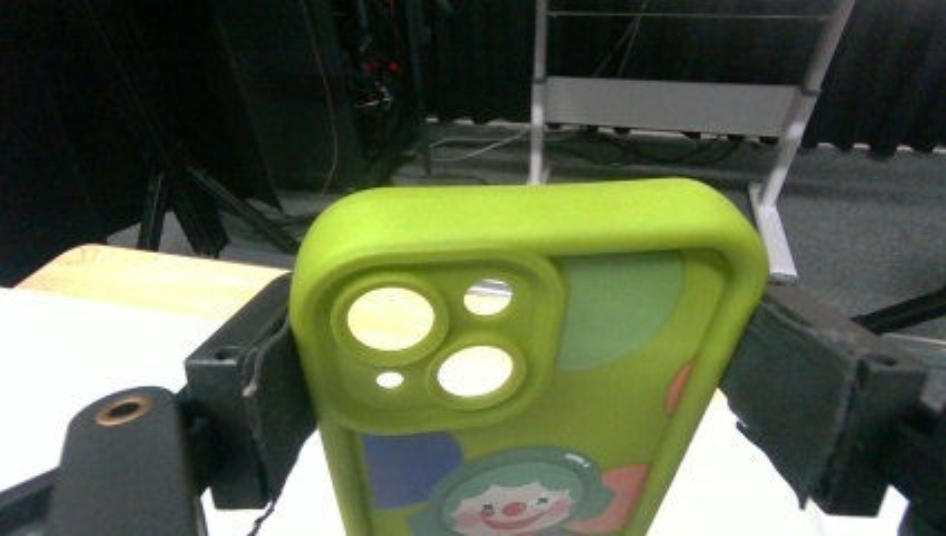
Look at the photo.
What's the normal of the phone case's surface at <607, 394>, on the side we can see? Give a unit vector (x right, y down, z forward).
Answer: x=0.11, y=0.53, z=-0.84
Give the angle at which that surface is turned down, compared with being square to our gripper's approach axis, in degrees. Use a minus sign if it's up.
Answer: 14
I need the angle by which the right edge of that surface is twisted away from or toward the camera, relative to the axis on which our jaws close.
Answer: away by 6 degrees
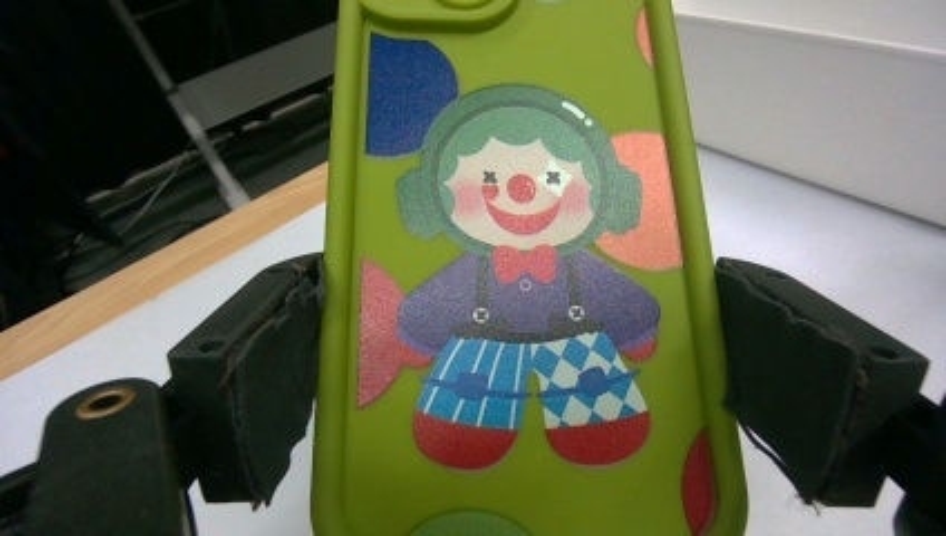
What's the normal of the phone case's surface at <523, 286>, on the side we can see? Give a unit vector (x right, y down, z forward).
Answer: x=0.03, y=-0.24, z=-0.97
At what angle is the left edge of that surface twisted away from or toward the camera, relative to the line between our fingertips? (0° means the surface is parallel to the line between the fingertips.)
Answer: toward by 2 degrees
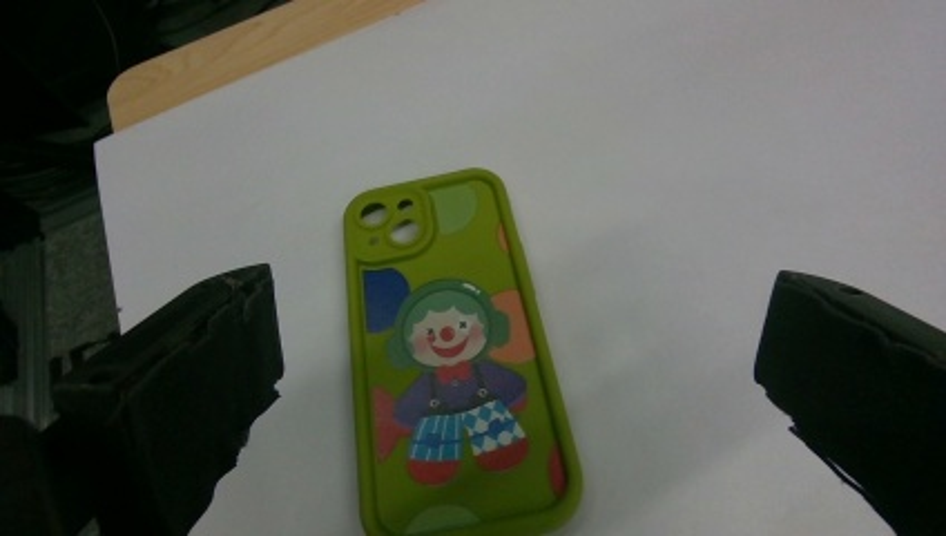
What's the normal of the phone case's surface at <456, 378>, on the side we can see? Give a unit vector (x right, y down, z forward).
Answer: x=-0.12, y=-0.47, z=-0.88
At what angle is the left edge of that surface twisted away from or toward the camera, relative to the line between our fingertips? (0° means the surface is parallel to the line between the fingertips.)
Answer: away by 7 degrees
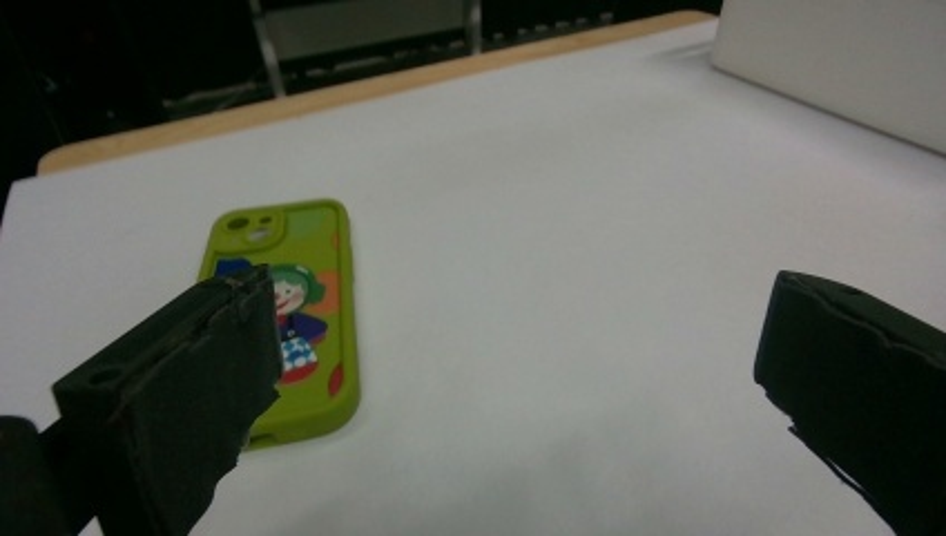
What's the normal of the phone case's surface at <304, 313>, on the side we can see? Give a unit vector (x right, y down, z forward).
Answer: x=0.01, y=-0.74, z=-0.67
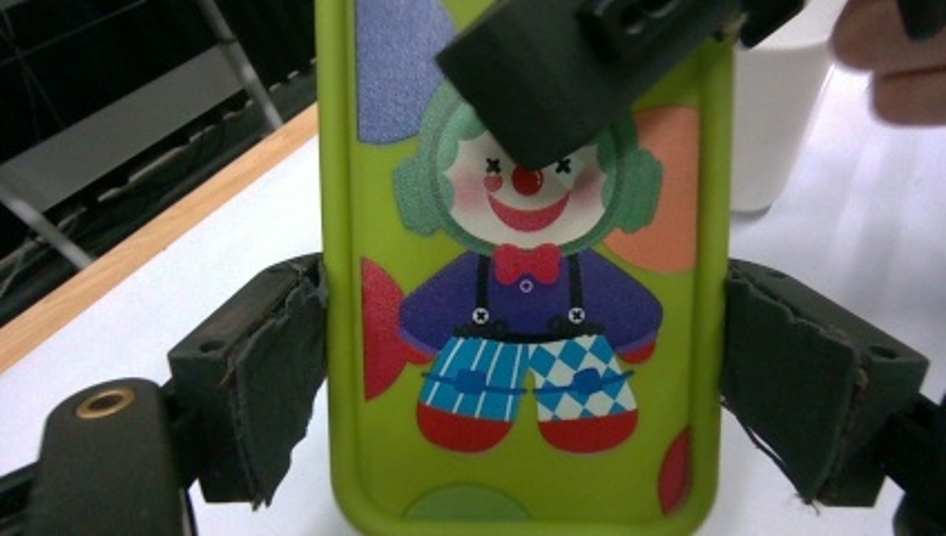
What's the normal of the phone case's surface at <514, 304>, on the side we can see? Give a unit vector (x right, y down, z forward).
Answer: x=-0.02, y=0.03, z=-1.00
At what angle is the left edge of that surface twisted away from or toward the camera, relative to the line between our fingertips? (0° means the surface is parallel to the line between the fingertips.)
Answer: away by 1 degree
